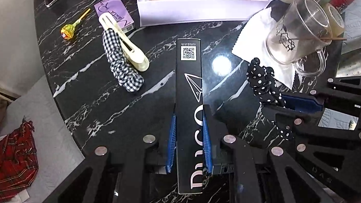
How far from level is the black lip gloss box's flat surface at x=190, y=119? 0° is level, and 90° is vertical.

8 degrees

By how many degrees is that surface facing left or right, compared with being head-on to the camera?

5 degrees right

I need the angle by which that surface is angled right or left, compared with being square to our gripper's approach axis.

3 degrees right

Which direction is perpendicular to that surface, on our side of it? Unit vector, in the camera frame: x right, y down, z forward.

x=0.02, y=-0.01, z=-1.00

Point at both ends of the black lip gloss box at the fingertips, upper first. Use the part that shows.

x=189, y=38 and x=190, y=193

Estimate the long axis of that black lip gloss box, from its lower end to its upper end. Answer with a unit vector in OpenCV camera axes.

x=0.00, y=-1.00, z=0.01

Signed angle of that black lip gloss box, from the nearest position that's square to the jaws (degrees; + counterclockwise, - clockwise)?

1

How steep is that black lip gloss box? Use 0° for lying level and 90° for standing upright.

8 degrees

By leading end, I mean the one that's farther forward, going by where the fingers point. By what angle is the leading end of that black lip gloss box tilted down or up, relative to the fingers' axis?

62 degrees up

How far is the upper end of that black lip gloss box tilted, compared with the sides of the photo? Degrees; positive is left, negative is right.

0

